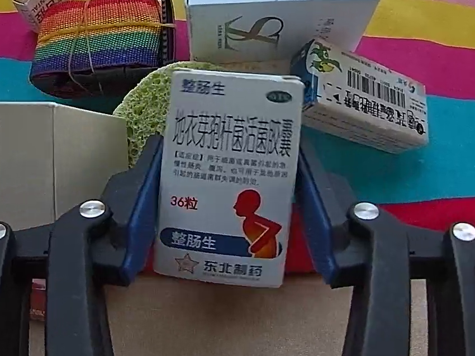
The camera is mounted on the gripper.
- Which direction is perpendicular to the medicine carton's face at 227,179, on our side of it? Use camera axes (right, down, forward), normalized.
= [-0.03, 0.09, -1.00]
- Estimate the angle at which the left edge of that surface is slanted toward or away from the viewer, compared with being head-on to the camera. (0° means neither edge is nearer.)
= 3 deg away from the viewer.
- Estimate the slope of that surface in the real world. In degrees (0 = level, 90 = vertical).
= 20 deg.
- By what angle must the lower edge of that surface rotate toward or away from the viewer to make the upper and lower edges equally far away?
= Turn it 5 deg toward the viewer.
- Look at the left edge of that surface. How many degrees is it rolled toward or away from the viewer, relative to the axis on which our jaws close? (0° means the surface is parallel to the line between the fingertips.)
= 4 deg away from the viewer.
